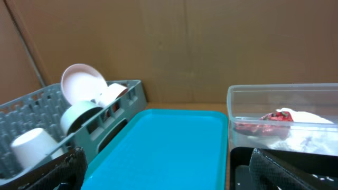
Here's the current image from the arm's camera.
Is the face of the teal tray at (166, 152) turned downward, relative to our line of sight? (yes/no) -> No.
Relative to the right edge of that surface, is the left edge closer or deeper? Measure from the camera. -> Deeper.
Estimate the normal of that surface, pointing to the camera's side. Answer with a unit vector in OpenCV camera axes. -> x=-0.13, y=-0.91, z=-0.38
